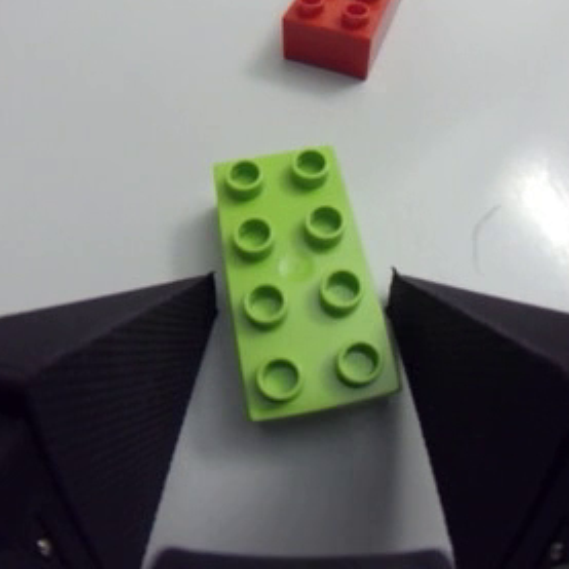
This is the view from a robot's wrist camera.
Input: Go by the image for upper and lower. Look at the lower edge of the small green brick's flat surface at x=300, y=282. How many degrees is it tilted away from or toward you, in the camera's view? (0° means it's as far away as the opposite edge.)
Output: 21° toward
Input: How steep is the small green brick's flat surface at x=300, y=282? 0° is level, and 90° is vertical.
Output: 2°
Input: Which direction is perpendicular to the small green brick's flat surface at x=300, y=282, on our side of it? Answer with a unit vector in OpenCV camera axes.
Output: x=0.00, y=-0.36, z=-0.93
